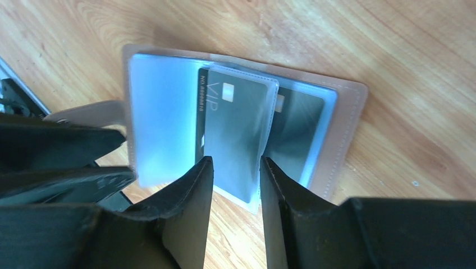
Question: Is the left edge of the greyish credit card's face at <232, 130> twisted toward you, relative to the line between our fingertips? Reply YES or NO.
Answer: NO

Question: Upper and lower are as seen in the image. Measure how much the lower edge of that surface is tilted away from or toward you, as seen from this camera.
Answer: Away by 23 degrees.

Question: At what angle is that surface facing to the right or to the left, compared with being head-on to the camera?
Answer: Left by 28 degrees.

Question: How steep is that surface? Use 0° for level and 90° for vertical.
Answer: 4 degrees.

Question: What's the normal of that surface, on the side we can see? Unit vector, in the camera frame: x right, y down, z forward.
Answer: x=-0.43, y=0.37, z=-0.82

